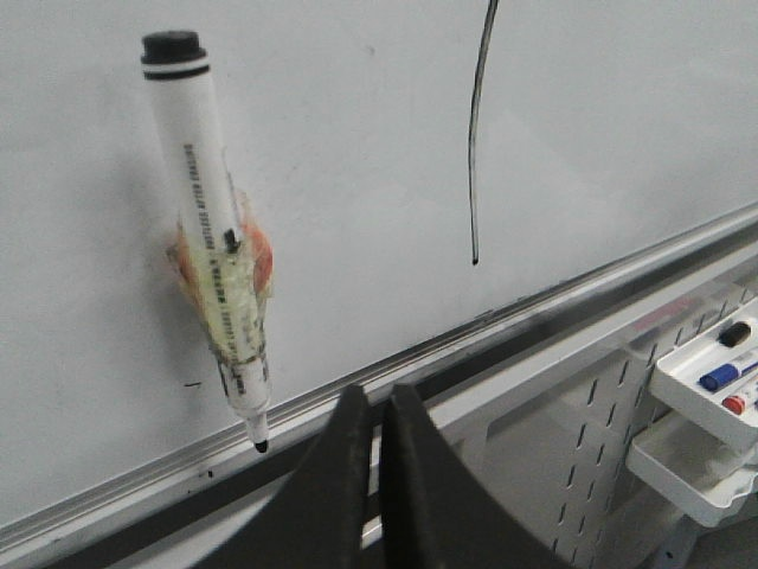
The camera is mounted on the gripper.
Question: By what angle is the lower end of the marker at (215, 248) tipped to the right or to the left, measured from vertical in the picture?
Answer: 13 degrees to the right

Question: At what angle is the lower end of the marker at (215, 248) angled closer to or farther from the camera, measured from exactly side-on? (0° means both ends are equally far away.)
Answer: 30 degrees farther from the camera

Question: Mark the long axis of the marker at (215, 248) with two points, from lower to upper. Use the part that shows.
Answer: (260, 452) and (166, 31)

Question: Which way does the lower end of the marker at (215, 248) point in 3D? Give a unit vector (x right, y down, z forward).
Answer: [0.05, 0.84, 0.53]

